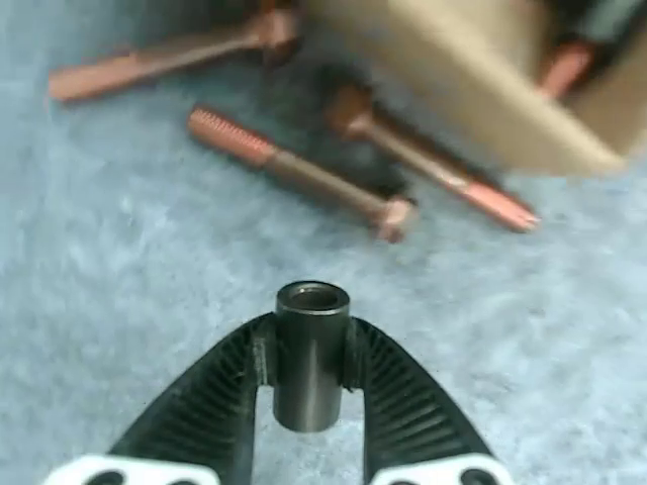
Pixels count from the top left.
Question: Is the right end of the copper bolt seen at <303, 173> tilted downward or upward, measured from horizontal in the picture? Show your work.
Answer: Ends: right <409, 225>; left <189, 117>
Result: Down.

